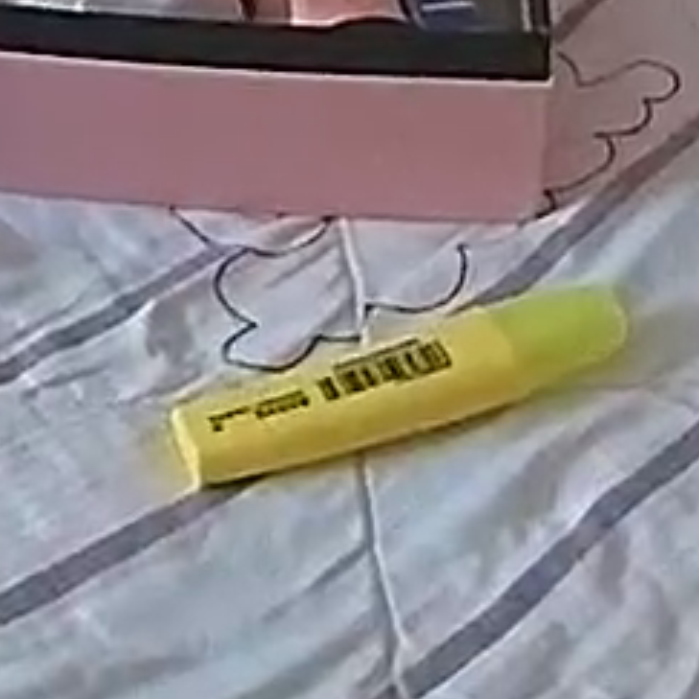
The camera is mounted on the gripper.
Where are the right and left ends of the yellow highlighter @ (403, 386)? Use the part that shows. (625, 307) and (177, 452)
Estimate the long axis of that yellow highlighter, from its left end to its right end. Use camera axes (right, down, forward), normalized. (0.93, -0.28, 0.23)
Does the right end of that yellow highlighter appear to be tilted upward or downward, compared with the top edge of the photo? Upward.
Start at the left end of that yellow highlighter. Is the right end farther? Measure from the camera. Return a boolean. True
